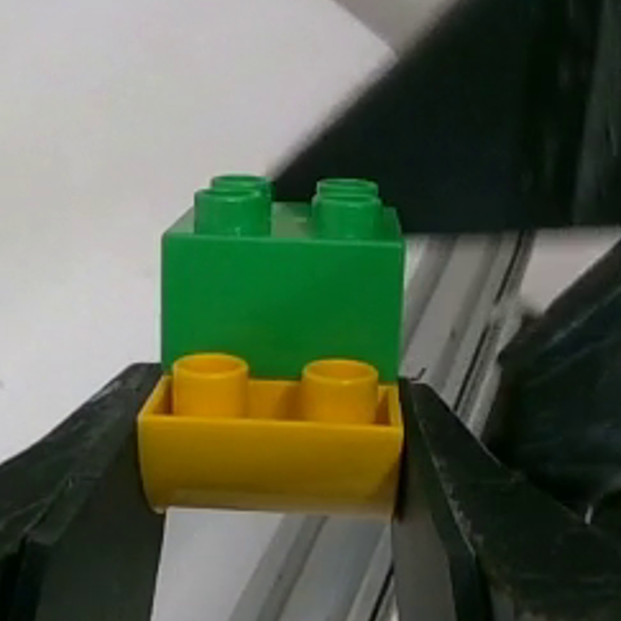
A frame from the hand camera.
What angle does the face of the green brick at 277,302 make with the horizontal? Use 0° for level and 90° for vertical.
56 degrees
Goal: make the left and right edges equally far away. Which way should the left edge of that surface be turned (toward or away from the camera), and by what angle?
turn it 3 degrees toward the camera
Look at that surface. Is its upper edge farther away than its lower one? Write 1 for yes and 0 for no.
0
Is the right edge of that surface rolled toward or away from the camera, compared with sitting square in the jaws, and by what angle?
0 degrees
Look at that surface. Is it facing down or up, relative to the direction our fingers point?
up
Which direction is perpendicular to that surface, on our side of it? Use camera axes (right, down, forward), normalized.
x=-0.02, y=0.23, z=-0.97
